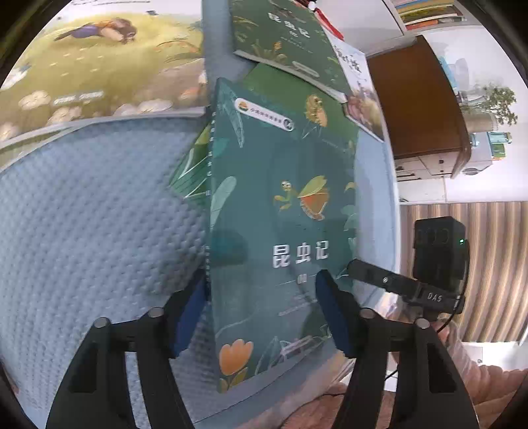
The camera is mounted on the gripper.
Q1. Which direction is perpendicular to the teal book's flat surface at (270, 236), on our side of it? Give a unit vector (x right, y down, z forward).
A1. x=0.64, y=-0.02, z=-0.77

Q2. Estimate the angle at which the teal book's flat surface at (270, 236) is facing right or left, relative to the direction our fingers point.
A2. 39 degrees right.

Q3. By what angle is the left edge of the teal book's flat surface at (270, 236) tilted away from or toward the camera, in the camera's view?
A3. 41 degrees toward the camera.

